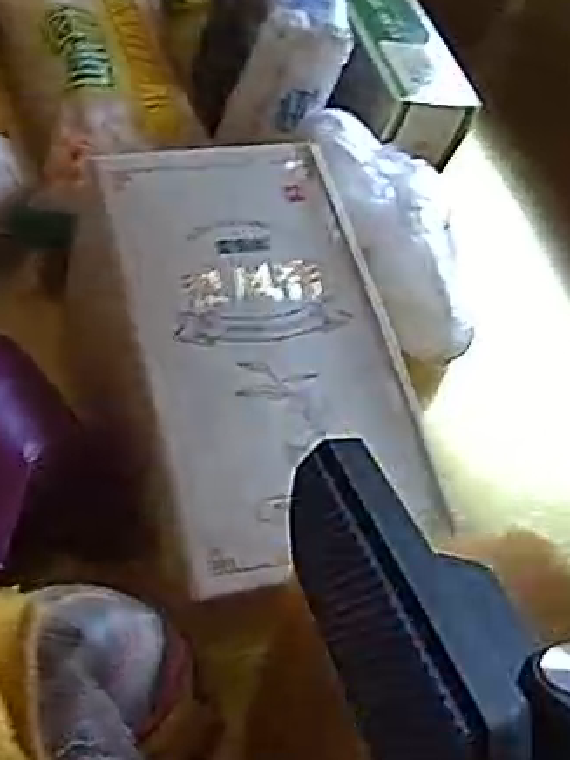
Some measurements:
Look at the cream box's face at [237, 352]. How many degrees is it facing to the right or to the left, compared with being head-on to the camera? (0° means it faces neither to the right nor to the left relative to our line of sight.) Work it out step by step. Normal (right, down, forward): x=0.29, y=-0.50, z=-0.82
Result: Right by 17 degrees.
